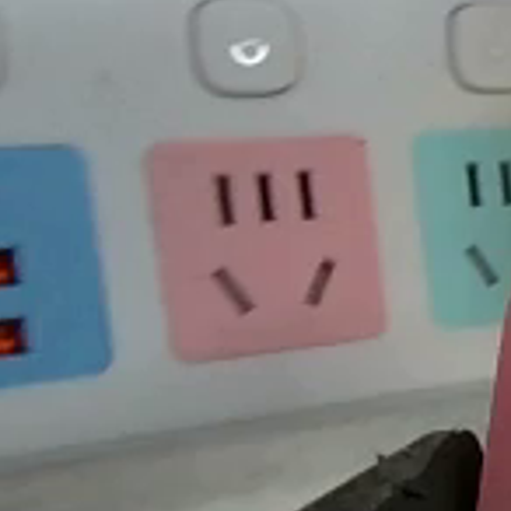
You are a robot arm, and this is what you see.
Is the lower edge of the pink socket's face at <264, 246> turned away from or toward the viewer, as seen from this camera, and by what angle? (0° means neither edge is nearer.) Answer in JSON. {"direction": "toward", "degrees": 4}
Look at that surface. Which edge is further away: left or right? right
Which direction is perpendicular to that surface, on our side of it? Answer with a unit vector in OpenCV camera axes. x=0.27, y=-0.06, z=-0.96
